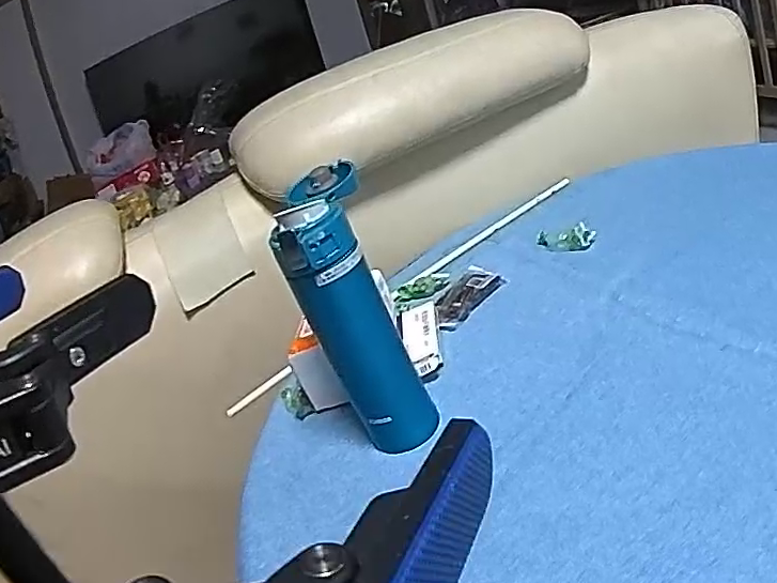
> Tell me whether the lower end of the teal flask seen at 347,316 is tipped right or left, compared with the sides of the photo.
right
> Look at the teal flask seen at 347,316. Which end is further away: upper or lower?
the lower end
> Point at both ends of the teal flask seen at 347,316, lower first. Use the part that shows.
415,448 and 288,179
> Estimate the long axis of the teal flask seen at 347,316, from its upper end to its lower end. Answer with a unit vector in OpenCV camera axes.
x=0.37, y=0.84, z=0.40
